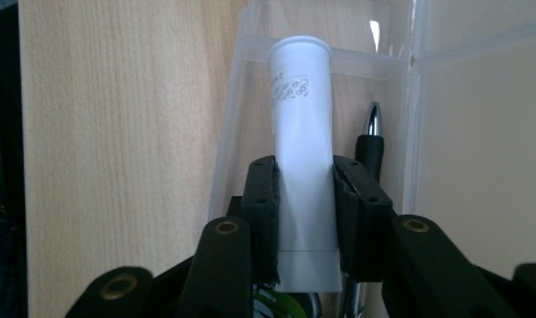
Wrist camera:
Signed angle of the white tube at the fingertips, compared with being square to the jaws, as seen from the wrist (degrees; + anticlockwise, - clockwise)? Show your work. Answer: Ends: upper (301,35); lower (310,292)
Axis, lower to upper (right, down, forward): [-0.01, -0.98, 0.20]
Fingers: [0.03, -0.31, 0.95]
Result: 1
